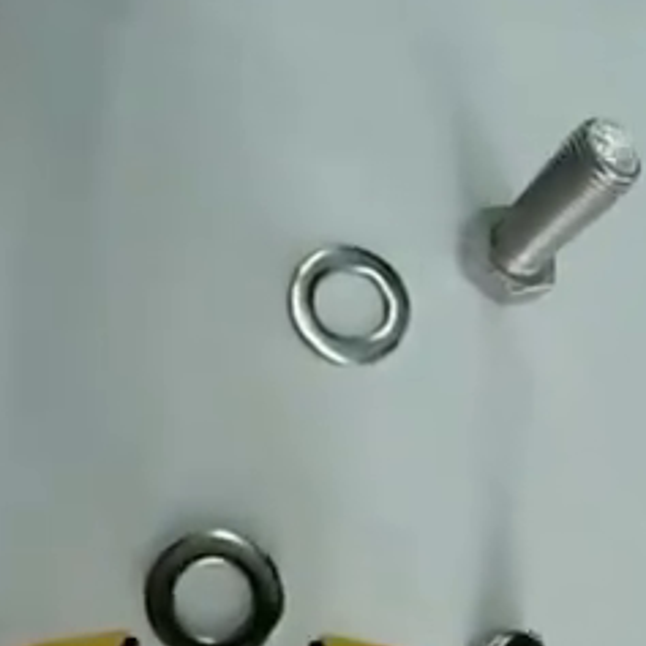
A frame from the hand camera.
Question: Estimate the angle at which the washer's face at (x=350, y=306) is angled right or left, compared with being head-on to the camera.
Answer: Right by 14°

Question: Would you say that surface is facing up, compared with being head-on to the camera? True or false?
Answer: True

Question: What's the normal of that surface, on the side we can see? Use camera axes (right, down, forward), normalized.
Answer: [0.18, -0.33, -0.93]

